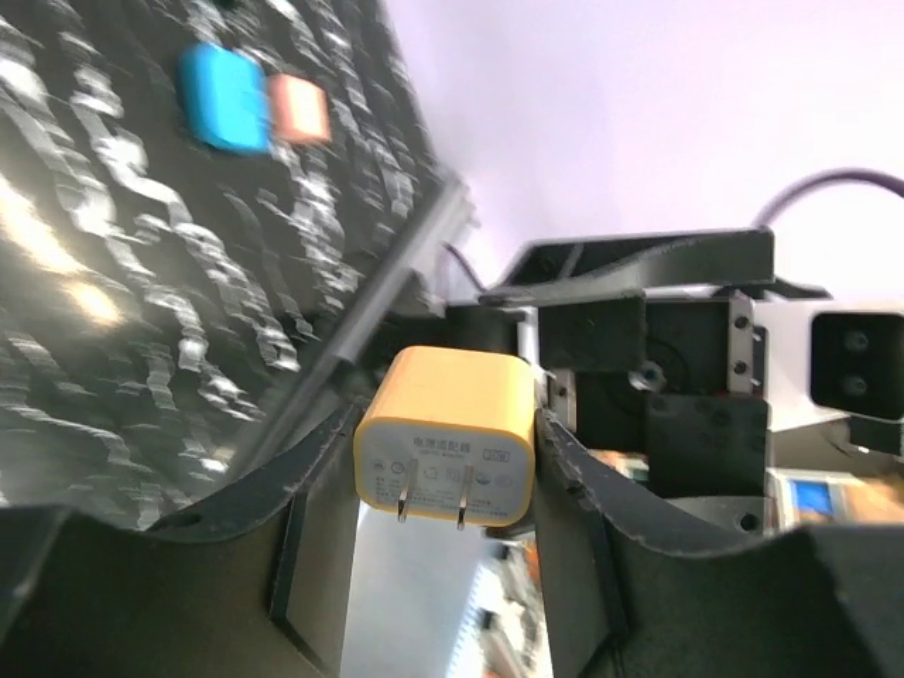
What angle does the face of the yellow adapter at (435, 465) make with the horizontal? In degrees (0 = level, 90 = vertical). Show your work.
Normal (right, down, forward): [-0.11, 0.36, -0.93]
Up: [0.90, -0.02, -0.43]
Result: 73°
